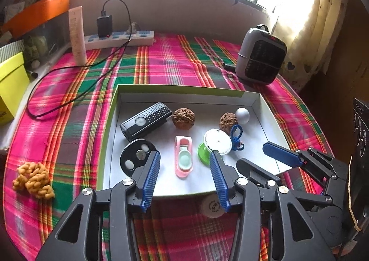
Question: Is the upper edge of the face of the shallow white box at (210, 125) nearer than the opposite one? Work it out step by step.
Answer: Normal (right, down, forward): [0.17, -0.55, -0.82]
Result: Nope.

